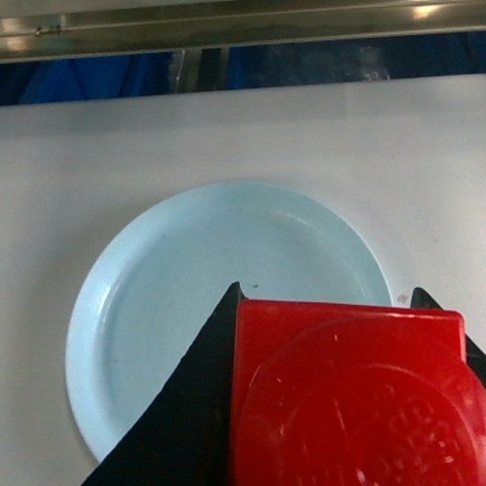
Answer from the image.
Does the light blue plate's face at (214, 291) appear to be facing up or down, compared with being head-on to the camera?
Up.
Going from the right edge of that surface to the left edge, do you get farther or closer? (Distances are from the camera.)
Farther.
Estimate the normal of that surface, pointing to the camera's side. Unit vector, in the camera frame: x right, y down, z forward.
(-0.12, -0.40, -0.91)
